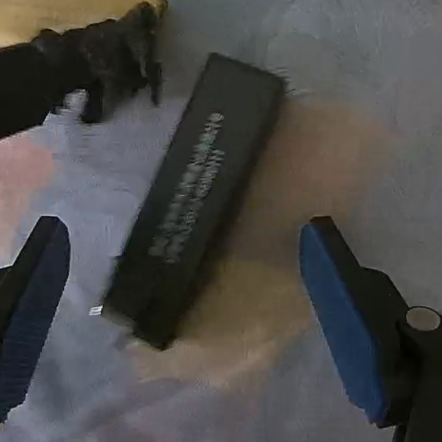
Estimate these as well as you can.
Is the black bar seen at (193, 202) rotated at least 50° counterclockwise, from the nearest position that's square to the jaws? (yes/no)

no

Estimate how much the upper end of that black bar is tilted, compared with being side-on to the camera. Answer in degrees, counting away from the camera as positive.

-5

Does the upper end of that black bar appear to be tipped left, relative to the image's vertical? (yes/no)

no

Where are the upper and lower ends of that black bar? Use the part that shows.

(255, 65) and (128, 337)

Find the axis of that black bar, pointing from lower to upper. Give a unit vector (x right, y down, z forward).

x=0.42, y=-0.91, z=-0.08

